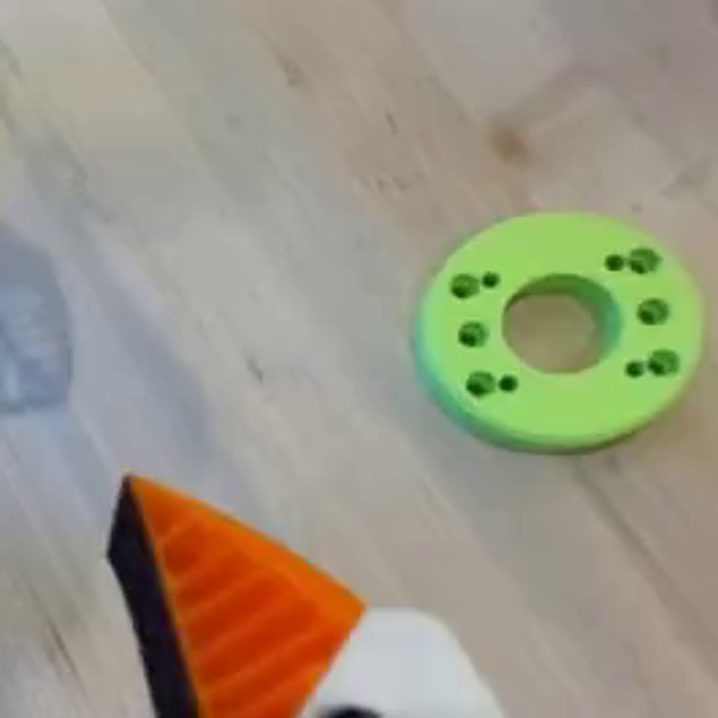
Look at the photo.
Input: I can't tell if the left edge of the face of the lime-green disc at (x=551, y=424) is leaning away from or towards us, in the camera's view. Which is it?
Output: Towards
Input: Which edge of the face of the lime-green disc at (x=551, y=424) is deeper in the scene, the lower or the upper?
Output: Upper
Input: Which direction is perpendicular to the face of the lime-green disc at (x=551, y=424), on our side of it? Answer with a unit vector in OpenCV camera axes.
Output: [0.14, -0.26, -0.95]
